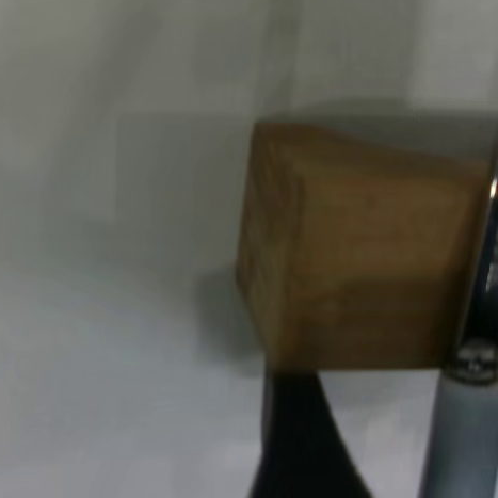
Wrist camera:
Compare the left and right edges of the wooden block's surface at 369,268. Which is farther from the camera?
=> right
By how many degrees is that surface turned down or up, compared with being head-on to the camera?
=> down by 27 degrees
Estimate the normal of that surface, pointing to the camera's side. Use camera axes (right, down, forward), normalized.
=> x=0.14, y=0.42, z=-0.90
